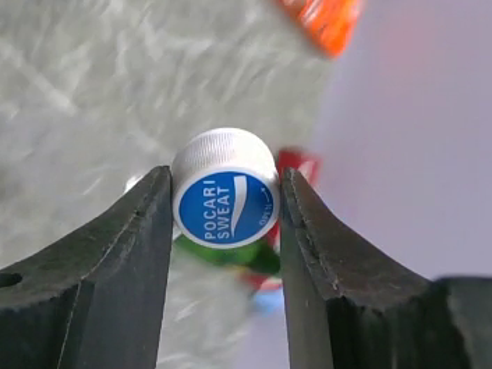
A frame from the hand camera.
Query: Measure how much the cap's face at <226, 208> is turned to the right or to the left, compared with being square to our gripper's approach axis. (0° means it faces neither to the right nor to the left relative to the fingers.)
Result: to the right by 7°
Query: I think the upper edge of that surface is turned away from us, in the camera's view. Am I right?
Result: nope
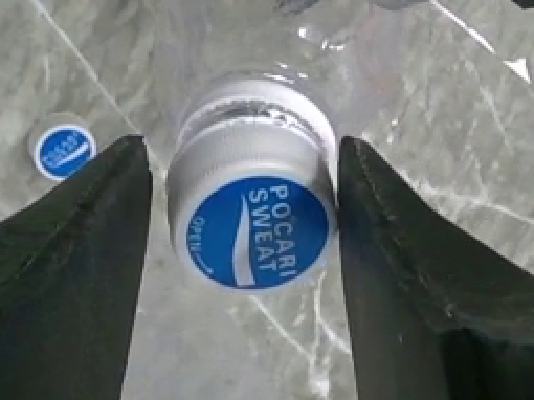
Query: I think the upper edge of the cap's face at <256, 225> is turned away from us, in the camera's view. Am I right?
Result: nope
